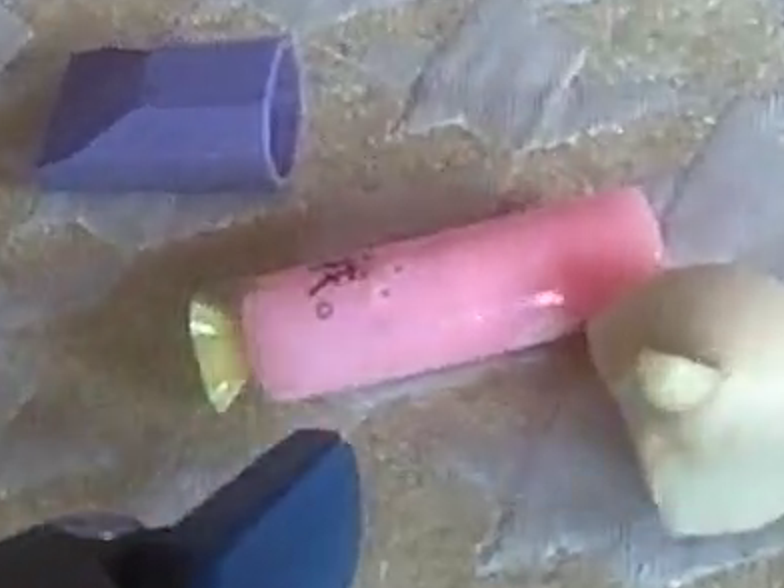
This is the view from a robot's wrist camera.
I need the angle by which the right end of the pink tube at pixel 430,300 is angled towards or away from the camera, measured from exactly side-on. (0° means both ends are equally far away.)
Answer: Towards by 1°.
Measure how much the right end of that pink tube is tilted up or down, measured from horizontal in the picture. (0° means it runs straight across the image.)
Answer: Up by 16°.
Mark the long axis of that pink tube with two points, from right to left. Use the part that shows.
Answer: 661,231 and 200,367
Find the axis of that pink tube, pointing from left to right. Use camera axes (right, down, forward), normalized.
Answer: [0.96, -0.28, -0.04]
